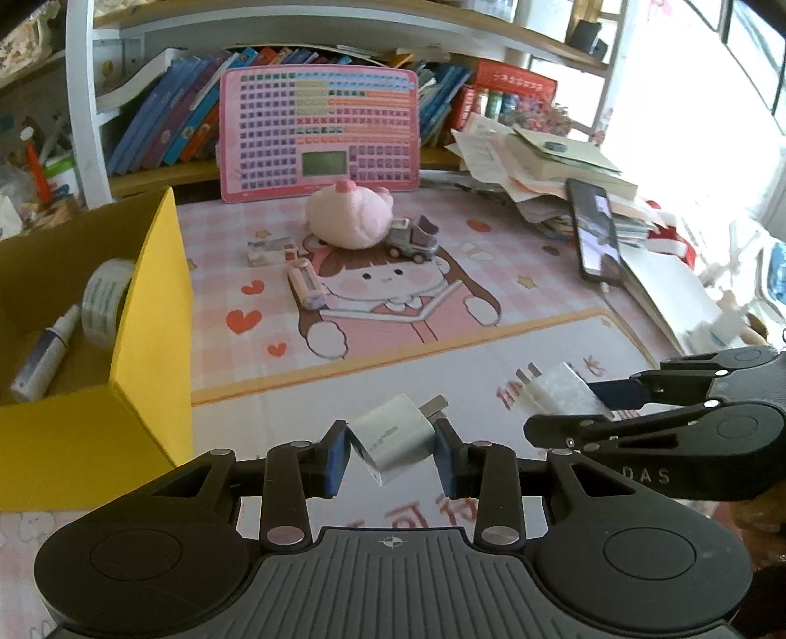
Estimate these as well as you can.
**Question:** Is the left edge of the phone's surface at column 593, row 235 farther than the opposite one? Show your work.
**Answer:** Normal (right, down, forward): x=0.09, y=-0.25, z=-0.96
Result: no

